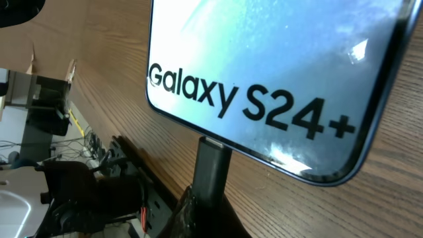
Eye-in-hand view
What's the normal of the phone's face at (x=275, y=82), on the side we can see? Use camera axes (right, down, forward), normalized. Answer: [-0.64, 0.08, -0.76]
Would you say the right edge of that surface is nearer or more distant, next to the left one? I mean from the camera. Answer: nearer
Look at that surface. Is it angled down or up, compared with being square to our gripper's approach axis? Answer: up
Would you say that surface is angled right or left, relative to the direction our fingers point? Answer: left
